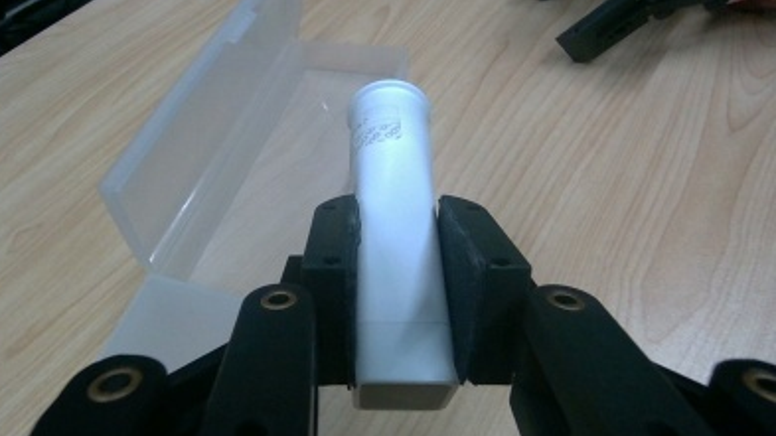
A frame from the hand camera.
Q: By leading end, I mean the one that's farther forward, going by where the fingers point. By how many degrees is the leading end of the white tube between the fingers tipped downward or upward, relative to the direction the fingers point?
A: 38 degrees up.
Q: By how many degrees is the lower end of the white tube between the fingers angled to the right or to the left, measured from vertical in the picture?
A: 4 degrees right.
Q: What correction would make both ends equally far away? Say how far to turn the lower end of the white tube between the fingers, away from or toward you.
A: Turn it 37 degrees away from me.
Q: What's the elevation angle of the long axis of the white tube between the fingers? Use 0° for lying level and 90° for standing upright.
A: 1 degree.
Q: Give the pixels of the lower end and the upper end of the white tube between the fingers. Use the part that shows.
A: (410,410) and (386,79)
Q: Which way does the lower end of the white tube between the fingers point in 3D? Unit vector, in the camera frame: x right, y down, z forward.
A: (0.05, 0.82, -0.57)
